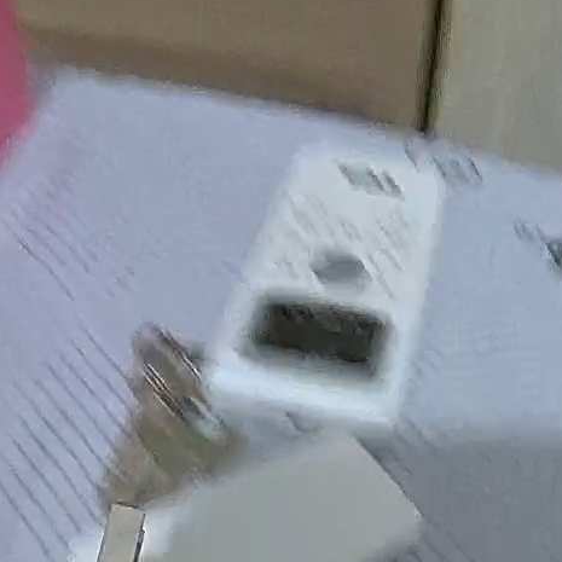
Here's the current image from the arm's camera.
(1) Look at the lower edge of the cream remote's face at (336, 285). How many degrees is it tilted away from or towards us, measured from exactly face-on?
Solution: towards by 47°
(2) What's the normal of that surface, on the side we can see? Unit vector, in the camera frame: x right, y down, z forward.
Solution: [0.08, -0.72, -0.69]
